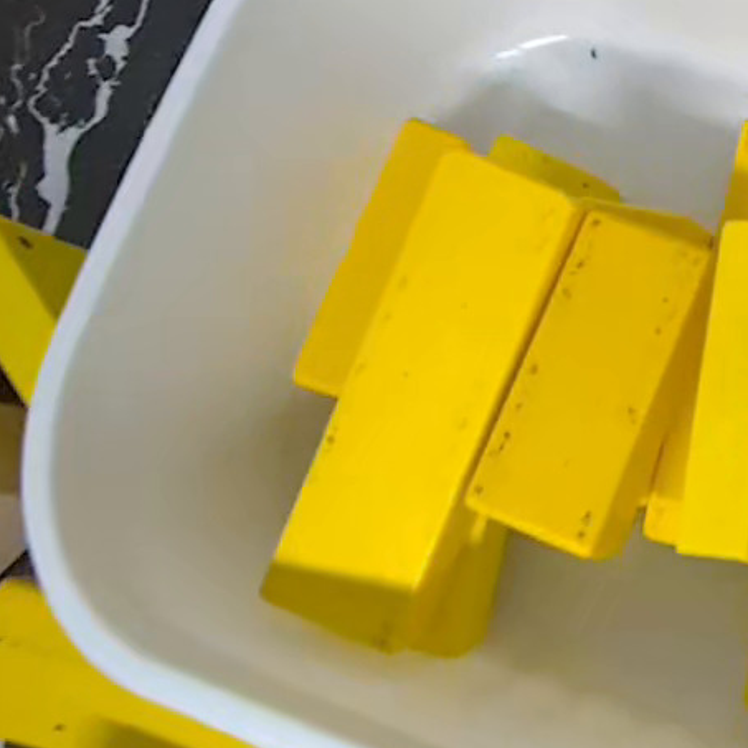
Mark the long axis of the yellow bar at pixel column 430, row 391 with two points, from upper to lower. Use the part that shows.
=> column 511, row 169 and column 340, row 638
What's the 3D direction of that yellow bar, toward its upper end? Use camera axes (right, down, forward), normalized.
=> (0.30, -0.93, -0.20)
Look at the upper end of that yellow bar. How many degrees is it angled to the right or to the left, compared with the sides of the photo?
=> 20 degrees right
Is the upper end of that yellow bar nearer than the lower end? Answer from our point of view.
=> yep
